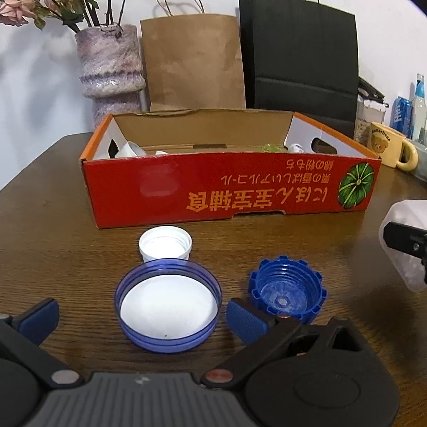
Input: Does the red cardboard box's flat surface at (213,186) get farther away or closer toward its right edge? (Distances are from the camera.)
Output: Farther away.
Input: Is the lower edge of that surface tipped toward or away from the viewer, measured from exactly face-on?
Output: Away.
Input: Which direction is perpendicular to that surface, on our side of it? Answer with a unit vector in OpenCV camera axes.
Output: (0.23, 0.57, -0.79)
